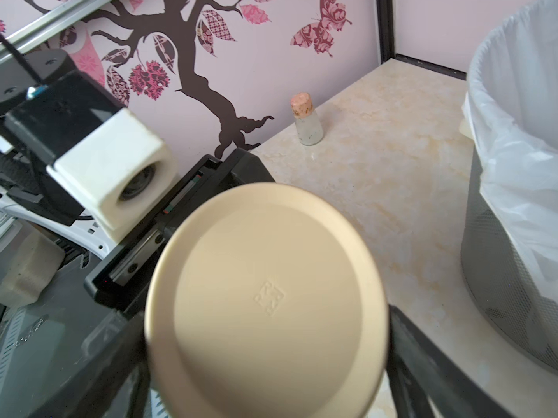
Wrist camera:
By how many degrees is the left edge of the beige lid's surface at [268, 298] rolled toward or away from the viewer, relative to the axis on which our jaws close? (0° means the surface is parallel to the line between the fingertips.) toward the viewer by 2°
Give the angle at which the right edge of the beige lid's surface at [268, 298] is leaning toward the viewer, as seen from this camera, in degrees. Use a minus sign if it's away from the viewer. -2
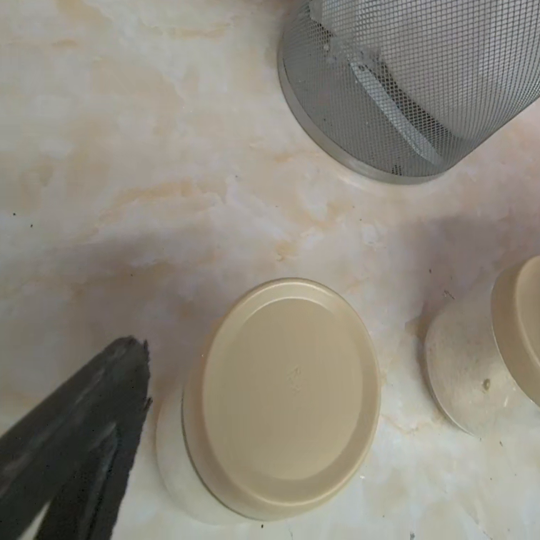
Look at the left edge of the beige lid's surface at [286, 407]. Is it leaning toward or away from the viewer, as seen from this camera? toward the viewer
